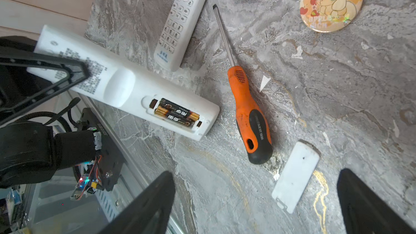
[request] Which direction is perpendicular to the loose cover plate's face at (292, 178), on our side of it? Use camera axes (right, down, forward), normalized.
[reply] [-0.72, 0.16, -0.68]
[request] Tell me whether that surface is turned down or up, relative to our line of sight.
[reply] Down.
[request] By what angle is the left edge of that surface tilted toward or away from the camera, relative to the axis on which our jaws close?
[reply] Away by 33 degrees.
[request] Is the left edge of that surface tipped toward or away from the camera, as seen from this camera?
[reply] Away.
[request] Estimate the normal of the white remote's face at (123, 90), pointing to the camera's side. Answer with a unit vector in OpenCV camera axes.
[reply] [0.03, 0.46, -0.89]
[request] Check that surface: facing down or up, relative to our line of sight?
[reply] Down.
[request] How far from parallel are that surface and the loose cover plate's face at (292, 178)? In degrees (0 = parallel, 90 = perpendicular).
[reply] 49 degrees.
